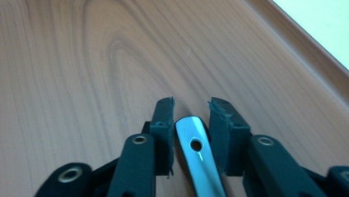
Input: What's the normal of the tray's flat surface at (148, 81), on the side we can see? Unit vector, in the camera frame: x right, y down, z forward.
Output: x=-0.08, y=-0.39, z=-0.92
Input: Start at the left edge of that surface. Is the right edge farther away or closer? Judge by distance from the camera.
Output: closer
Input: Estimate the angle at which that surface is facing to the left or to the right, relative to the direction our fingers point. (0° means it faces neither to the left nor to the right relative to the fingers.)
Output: 6 deg to the left
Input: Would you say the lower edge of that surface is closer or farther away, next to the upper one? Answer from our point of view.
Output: closer
